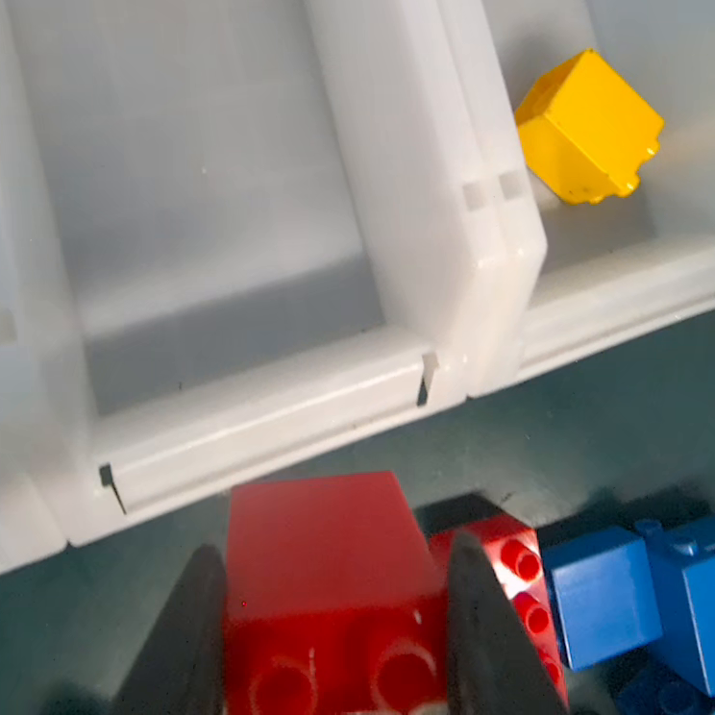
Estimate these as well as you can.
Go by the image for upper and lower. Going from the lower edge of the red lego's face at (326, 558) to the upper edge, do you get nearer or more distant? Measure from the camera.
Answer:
more distant
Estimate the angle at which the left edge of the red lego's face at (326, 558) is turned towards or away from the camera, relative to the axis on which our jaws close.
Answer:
away by 3°
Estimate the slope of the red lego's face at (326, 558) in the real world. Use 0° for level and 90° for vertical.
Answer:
81°
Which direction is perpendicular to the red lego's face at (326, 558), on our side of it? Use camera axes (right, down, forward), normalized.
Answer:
[-0.05, -0.96, -0.29]
